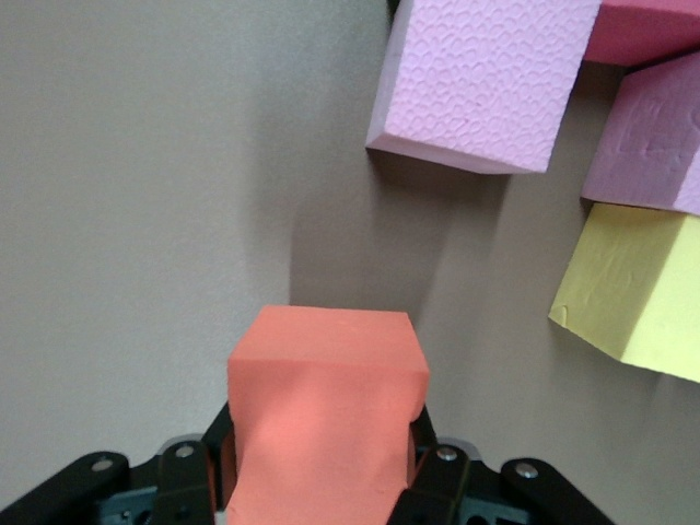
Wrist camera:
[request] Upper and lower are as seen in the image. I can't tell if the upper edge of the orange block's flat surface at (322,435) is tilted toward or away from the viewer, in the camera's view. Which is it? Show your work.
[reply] Normal (right, down, forward): [0.05, 0.16, -0.99]
Result: Toward.
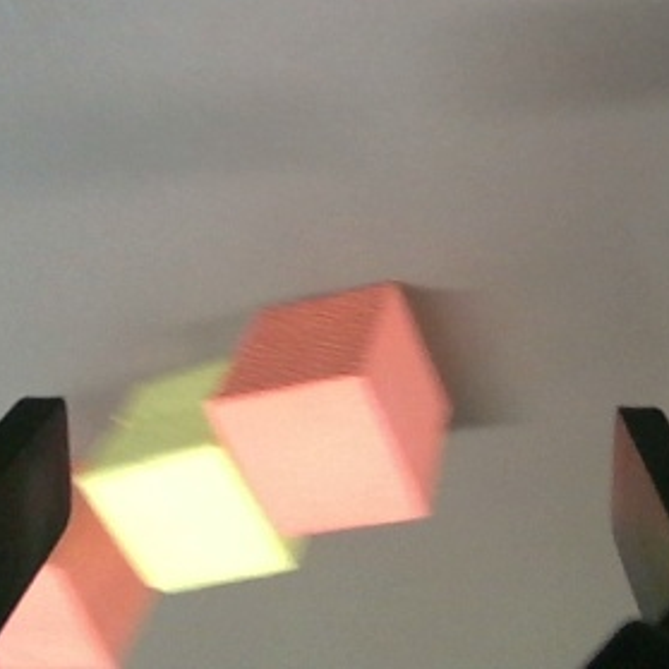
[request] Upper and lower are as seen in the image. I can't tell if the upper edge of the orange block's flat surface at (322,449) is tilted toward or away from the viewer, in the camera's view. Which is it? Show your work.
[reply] Normal (right, down, forward): [-0.21, 0.57, -0.80]
Result: Toward.
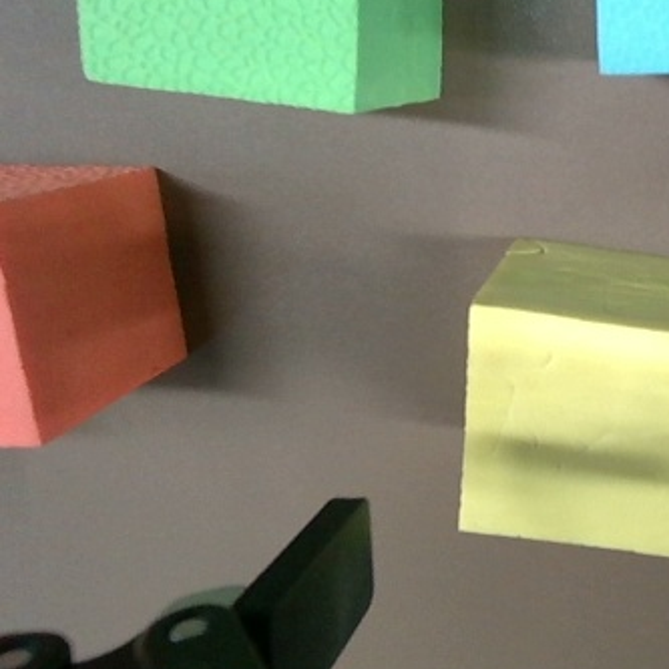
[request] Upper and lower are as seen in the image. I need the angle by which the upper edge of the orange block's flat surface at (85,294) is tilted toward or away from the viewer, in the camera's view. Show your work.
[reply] Normal (right, down, forward): [0.90, 0.03, -0.43]
Result: Toward by 2 degrees.
